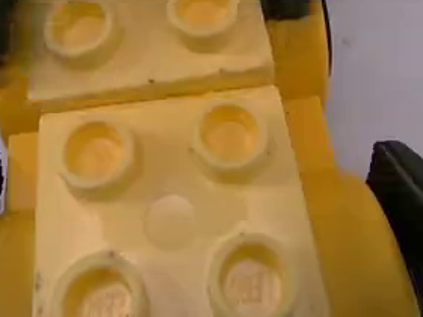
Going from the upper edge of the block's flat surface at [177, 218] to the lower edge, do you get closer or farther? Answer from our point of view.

Closer.

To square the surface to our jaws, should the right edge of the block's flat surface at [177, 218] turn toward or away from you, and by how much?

Turn it 1° away from me.

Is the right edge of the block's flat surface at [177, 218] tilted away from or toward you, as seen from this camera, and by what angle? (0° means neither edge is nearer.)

3° toward me.

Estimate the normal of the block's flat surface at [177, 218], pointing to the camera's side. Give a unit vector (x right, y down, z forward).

[-0.01, -0.31, -0.95]

